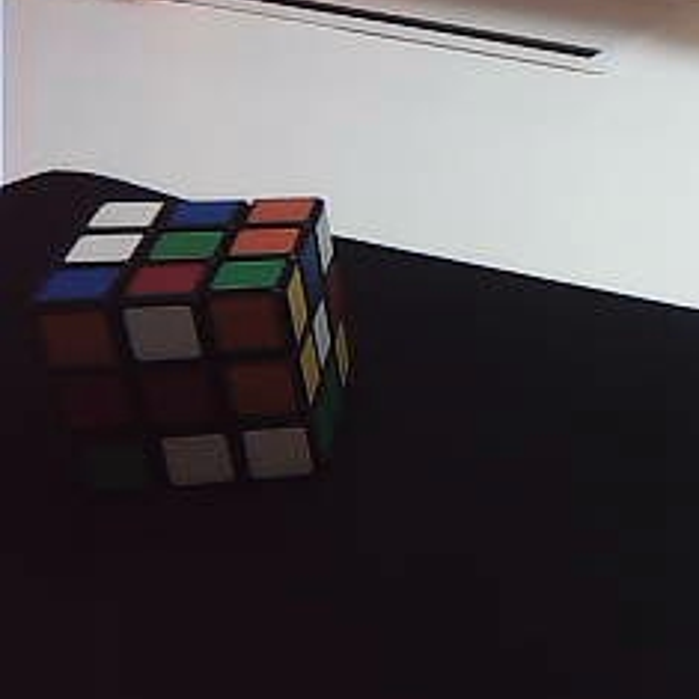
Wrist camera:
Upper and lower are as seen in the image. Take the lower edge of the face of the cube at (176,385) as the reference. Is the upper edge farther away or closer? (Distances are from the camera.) closer
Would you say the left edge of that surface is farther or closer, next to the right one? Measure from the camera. farther
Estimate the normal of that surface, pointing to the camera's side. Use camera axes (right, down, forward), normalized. x=-0.13, y=0.51, z=-0.85
